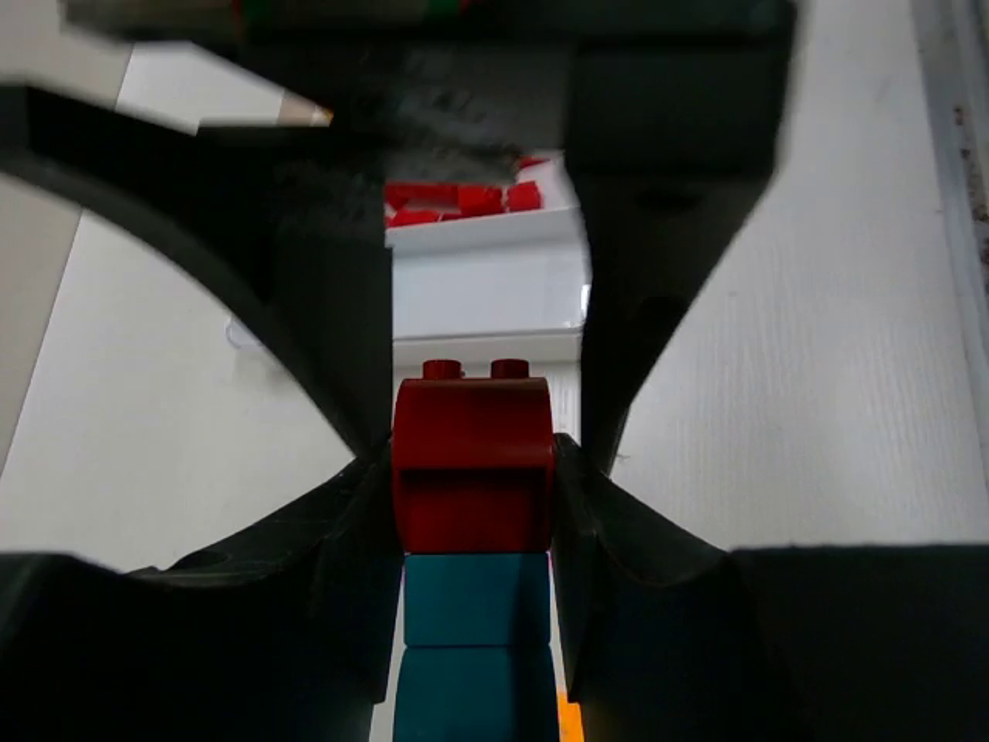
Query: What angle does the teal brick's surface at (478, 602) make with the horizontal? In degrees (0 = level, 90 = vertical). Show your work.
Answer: Normal (right, down, forward): [-0.04, -0.20, -0.98]
Up: [-0.30, -0.31, -0.90]
Result: 17°
